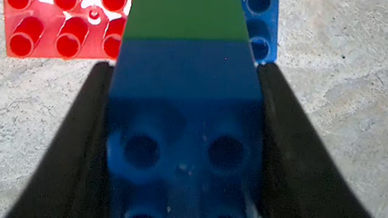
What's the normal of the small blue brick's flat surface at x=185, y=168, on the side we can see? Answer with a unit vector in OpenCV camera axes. (0.05, 0.50, -0.87)
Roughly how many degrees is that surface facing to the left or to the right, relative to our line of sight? 2° to the right
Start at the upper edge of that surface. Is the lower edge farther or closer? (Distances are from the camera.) Farther
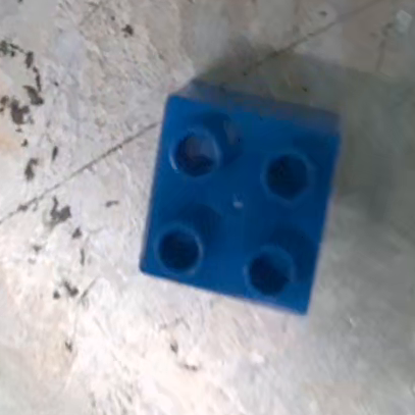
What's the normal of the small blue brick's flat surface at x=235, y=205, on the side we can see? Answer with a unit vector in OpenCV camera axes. (-0.13, 0.26, -0.96)
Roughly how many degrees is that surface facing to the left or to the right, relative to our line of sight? 6° to the left
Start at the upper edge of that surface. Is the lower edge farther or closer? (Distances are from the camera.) Farther
